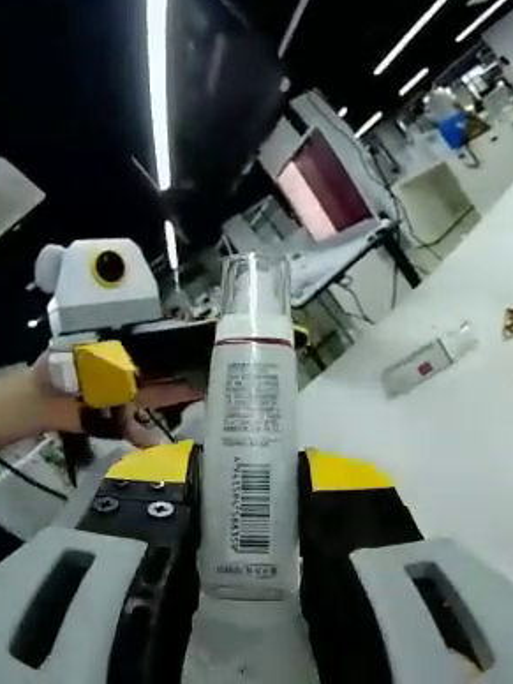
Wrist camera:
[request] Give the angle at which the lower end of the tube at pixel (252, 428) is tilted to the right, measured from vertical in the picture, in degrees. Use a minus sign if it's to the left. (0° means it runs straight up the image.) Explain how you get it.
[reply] Ends: lower (251, 598); upper (254, 254)
Result: 0
